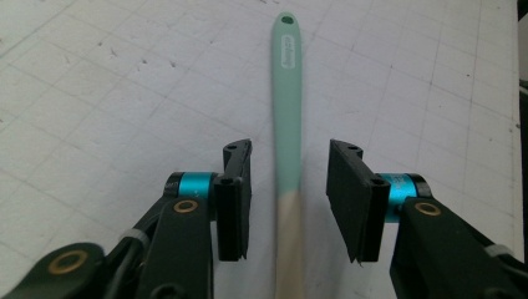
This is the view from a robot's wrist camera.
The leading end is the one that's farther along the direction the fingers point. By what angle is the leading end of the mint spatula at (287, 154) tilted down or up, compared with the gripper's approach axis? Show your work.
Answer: Ends: upper (286, 11); lower (289, 298)
Axis, lower to upper (right, down, forward): x=0.03, y=-0.91, z=0.42
Fingers: x=0.00, y=-0.30, z=0.95
Result: 48° up
